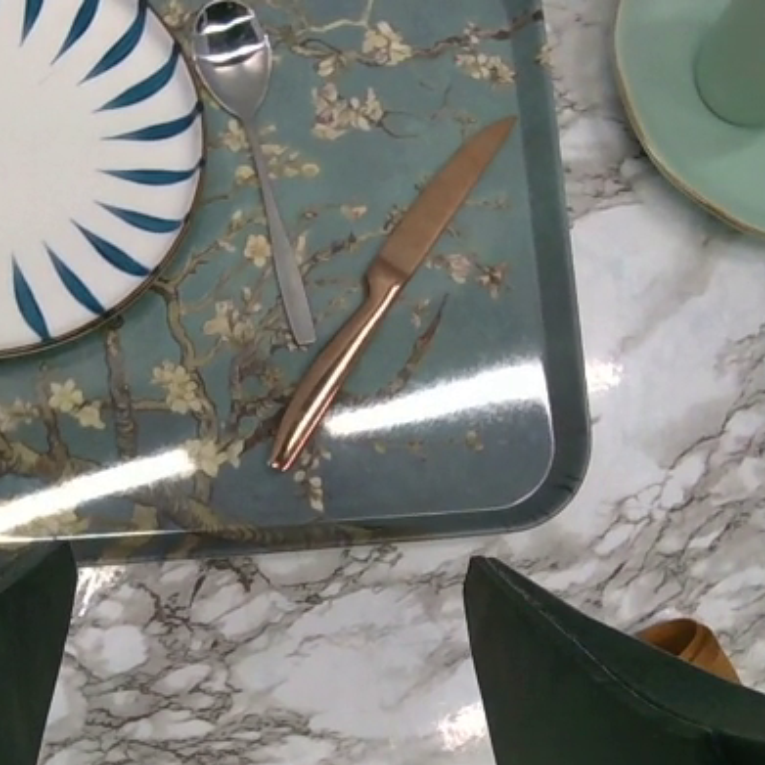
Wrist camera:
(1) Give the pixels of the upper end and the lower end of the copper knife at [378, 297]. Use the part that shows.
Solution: [499, 107] and [270, 465]
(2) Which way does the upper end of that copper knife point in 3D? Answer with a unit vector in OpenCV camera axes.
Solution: [0.50, -0.81, 0.31]
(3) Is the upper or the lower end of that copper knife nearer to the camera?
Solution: the lower end
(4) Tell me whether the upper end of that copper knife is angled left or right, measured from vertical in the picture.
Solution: right
